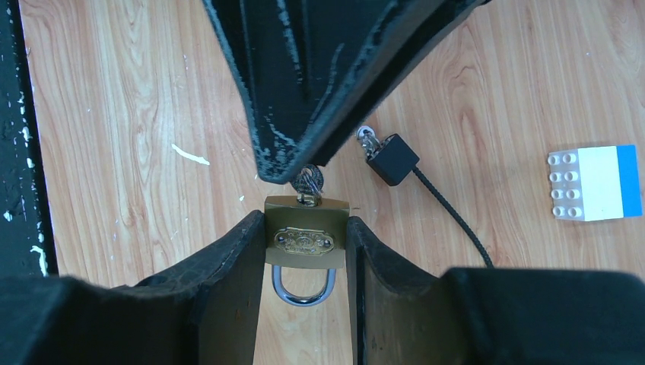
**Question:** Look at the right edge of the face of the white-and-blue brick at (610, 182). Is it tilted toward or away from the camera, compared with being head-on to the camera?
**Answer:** Away.

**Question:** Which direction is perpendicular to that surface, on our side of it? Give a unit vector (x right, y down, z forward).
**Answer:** x=0.13, y=-0.04, z=-0.99

